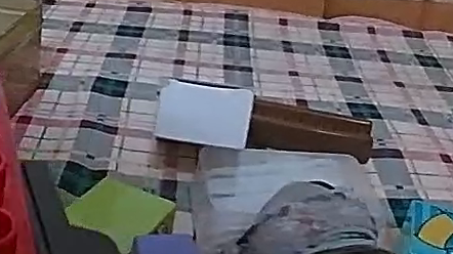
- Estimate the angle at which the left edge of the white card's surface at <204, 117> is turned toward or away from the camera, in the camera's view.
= Toward by 5 degrees.
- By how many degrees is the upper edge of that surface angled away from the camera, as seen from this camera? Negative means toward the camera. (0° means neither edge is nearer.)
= -6
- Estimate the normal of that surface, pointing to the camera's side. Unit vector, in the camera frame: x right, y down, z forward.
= [0.11, 0.11, -0.99]
